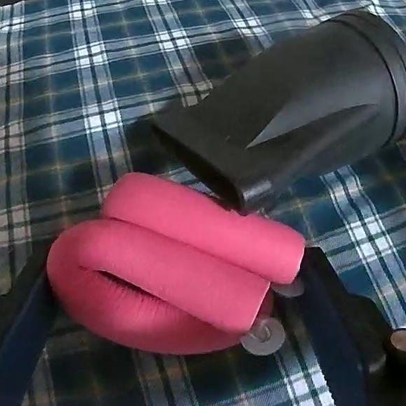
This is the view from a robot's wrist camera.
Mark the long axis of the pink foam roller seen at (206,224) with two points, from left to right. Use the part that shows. (111,183) and (301,261)
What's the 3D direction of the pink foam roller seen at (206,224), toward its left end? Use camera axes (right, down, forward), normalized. [-0.91, -0.37, 0.19]
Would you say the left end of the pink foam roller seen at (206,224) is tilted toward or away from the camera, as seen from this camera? away
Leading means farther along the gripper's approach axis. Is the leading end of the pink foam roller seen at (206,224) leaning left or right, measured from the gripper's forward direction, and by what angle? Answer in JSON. {"direction": "left", "degrees": 68}
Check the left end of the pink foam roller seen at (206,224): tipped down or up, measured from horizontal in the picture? up
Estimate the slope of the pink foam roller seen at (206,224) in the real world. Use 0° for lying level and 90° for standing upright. 1°
